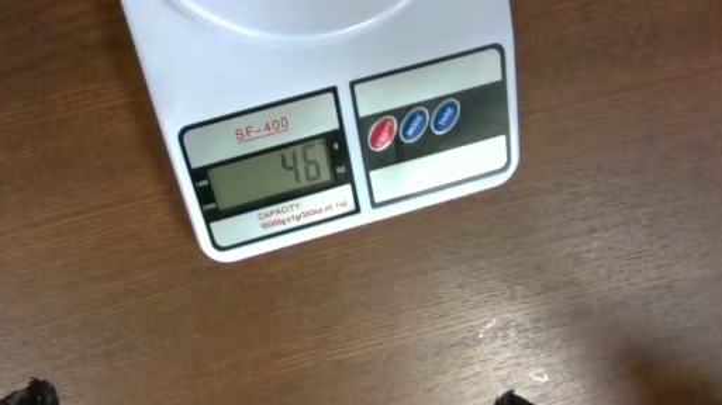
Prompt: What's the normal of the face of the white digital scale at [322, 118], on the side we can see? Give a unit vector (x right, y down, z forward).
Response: x=0.29, y=0.23, z=-0.93

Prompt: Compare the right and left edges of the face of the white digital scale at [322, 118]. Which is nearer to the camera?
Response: the left edge

